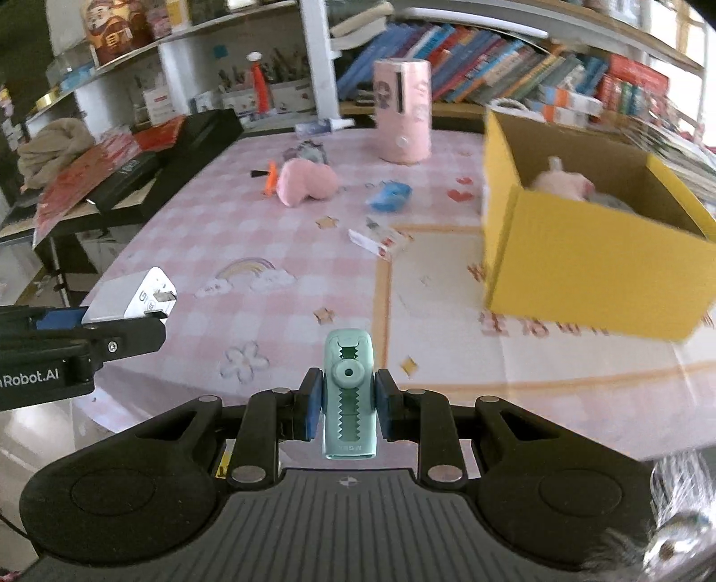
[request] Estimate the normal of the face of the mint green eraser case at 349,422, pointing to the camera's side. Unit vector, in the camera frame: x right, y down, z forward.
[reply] [0.01, -0.38, -0.92]
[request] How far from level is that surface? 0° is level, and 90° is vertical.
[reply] 23°
